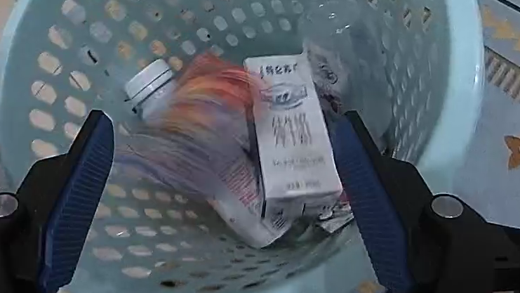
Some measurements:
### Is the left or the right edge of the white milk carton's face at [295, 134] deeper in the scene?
The right edge

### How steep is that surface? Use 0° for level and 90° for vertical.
23 degrees

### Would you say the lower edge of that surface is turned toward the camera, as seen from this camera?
Yes

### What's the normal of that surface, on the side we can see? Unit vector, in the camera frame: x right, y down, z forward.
[0.07, -0.36, -0.93]

